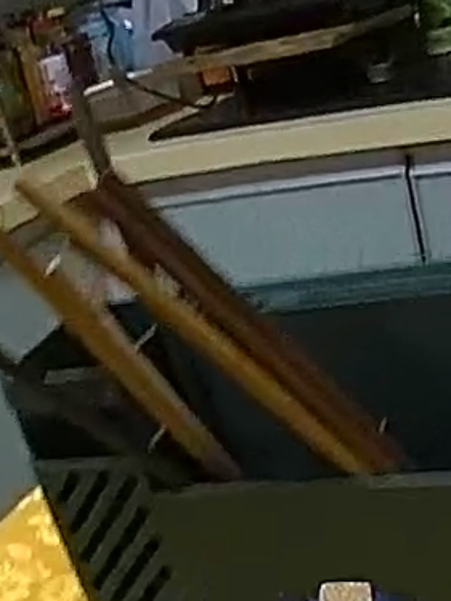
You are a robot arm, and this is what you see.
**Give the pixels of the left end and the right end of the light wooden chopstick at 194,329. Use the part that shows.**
20,179 and 370,478

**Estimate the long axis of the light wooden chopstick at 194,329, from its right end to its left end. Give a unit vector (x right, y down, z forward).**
[-0.74, -0.65, -0.16]

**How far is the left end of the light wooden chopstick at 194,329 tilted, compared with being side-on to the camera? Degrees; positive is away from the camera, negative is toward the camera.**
-9

